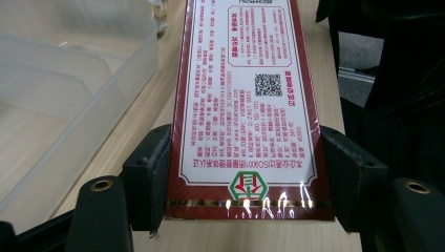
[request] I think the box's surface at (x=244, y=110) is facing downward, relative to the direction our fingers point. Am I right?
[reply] No
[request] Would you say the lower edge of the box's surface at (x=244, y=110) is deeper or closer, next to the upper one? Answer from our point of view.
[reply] Closer
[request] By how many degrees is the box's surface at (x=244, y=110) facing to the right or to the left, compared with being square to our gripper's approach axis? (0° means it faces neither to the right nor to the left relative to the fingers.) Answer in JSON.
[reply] {"direction": "none", "degrees": 0}
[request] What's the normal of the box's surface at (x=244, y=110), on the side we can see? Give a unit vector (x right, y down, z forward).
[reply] [0.00, -0.40, -0.92]
